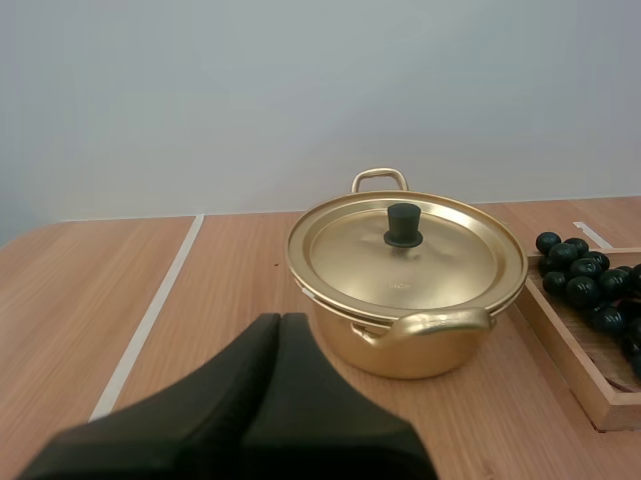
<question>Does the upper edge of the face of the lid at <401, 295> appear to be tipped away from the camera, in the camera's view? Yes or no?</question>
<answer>yes</answer>
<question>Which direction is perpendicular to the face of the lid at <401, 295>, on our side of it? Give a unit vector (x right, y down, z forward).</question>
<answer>[-0.04, -0.85, -0.52]</answer>
